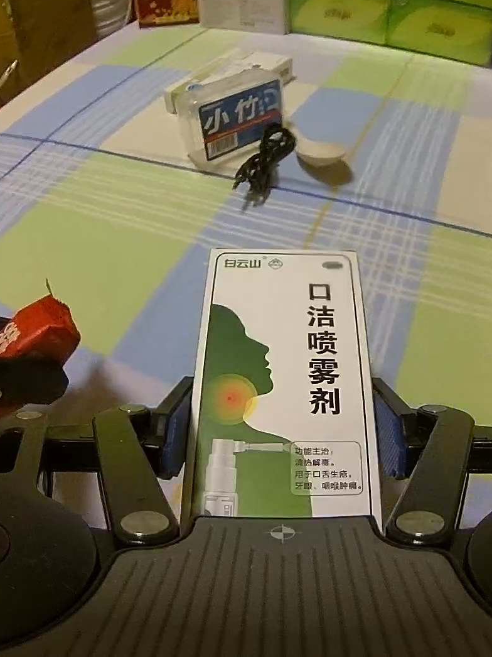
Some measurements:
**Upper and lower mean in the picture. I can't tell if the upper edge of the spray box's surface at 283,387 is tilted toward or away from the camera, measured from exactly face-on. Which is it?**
away

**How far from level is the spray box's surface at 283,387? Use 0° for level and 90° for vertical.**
2°

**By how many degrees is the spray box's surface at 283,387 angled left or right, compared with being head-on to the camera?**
0°

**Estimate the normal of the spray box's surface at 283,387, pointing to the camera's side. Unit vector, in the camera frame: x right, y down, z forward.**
[-0.07, -0.55, -0.83]

